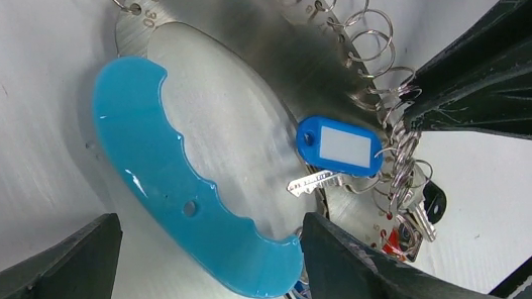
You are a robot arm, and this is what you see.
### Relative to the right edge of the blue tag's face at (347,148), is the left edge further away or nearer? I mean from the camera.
nearer

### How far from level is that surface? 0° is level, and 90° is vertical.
7 degrees

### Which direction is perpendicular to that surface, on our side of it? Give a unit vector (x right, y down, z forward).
x=0.52, y=-0.07, z=-0.85

